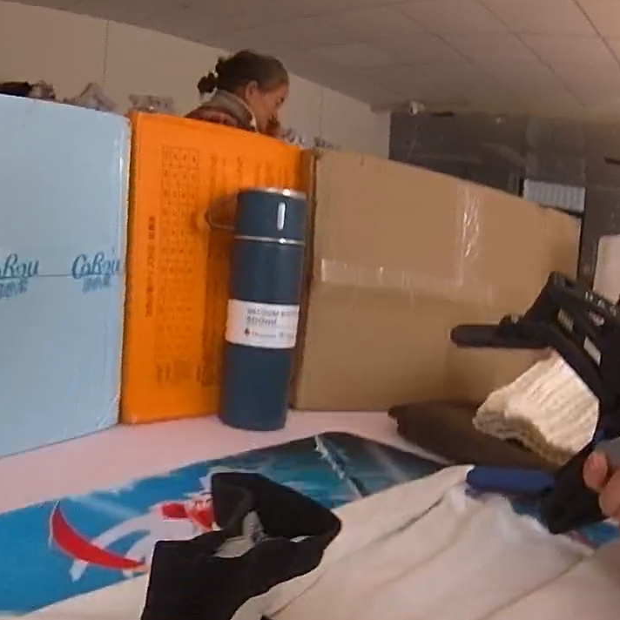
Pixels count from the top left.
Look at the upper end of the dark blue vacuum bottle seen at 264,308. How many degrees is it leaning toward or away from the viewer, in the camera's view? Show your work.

Ends: upper 281,188; lower 246,429
Axis, lower to upper (right, down, forward): (0.17, -0.98, -0.08)
Result: 5° toward the viewer

